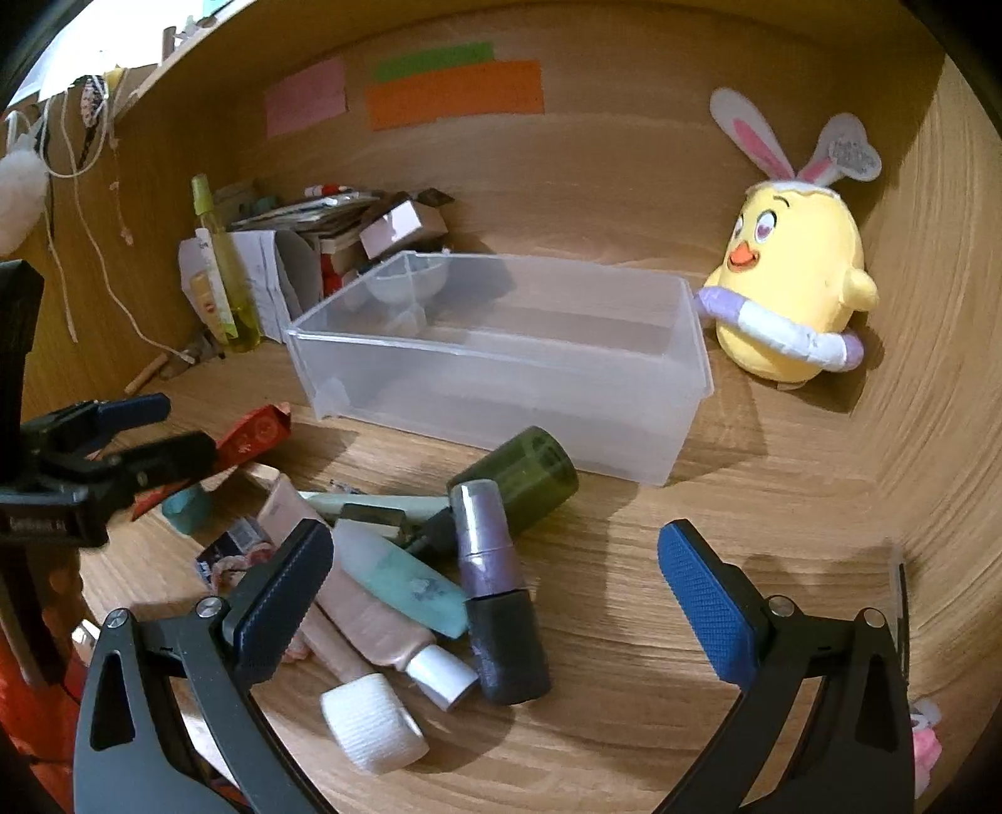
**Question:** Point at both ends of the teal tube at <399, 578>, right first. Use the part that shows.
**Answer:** <469, 626> and <333, 525>

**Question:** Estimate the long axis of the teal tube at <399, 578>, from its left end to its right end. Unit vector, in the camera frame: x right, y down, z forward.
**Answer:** [0.85, 0.42, -0.33]

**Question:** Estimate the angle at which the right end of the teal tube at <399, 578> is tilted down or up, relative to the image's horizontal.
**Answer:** 37° down.

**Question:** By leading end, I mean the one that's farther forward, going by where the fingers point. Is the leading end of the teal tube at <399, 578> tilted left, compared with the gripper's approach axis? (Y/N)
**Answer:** Y

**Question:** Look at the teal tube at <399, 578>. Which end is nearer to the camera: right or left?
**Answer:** Right.

